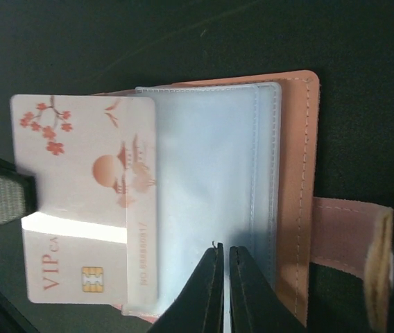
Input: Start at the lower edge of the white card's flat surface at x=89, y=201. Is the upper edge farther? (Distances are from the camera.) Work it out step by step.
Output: Normal (right, down, forward): (-0.02, 0.14, -0.99)
Result: No
